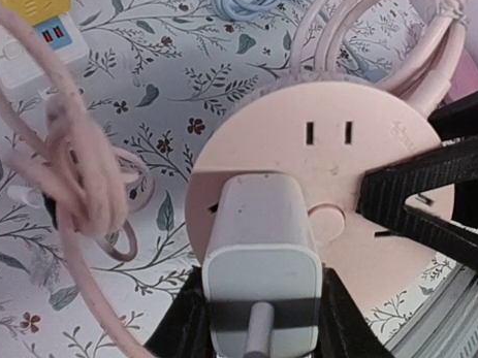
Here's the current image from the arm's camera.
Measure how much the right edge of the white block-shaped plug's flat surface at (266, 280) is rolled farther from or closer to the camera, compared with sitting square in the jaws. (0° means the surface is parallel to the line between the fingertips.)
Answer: 0°.
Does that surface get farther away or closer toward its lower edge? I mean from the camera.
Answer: Farther away.
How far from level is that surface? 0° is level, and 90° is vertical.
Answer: 45°.
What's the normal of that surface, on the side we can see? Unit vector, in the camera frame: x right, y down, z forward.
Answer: [-0.08, 0.31, -0.95]
